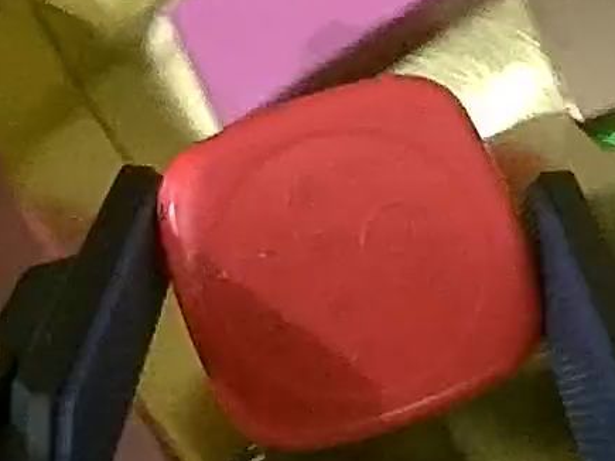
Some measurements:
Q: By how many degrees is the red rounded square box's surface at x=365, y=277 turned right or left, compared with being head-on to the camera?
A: 4 degrees right.
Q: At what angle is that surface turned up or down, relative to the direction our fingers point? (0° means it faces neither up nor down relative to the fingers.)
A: 31 degrees up.
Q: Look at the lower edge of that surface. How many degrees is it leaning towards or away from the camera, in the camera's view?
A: 6 degrees away.
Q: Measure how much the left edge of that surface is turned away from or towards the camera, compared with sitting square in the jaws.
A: 3 degrees towards.
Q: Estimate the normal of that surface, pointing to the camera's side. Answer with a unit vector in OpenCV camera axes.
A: (0.01, 0.05, -1.00)
